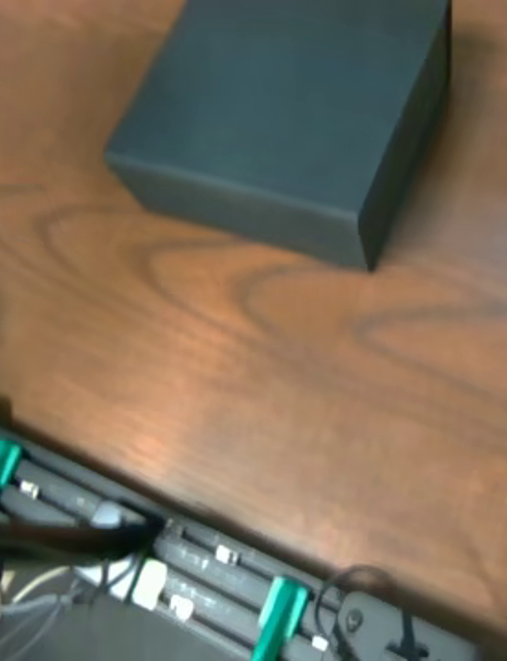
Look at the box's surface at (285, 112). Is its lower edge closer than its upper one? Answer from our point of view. Yes.
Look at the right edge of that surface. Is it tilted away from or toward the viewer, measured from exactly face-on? Toward.
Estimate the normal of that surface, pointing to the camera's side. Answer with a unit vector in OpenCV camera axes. (-0.29, -0.33, -0.90)
